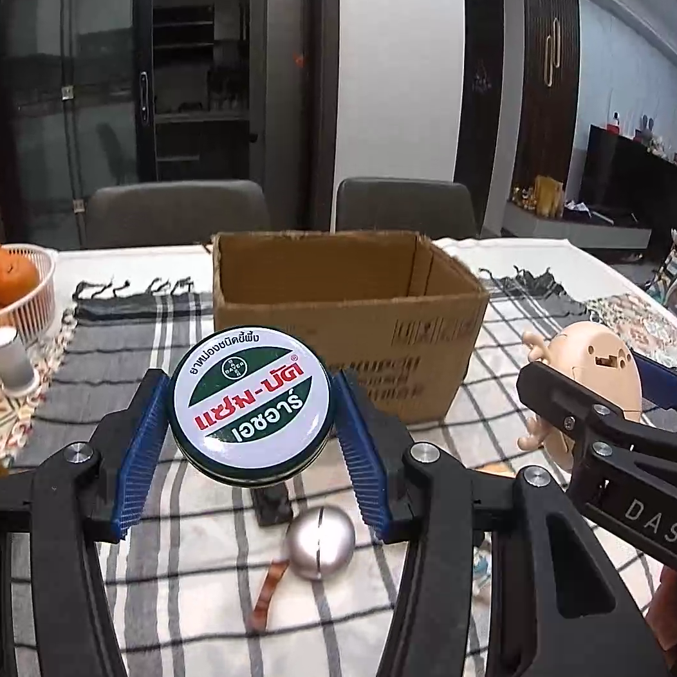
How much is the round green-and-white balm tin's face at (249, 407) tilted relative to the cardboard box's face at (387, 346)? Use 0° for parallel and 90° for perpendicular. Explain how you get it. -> Normal (right, down, forward): [0.13, -0.51, -0.85]
Other normal: [0.25, 0.59, -0.77]
Result: 67°.
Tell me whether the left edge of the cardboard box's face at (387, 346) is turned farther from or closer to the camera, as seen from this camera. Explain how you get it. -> Normal (right, down, forward): [0.25, 0.59, -0.77]
Result: Closer to the camera.
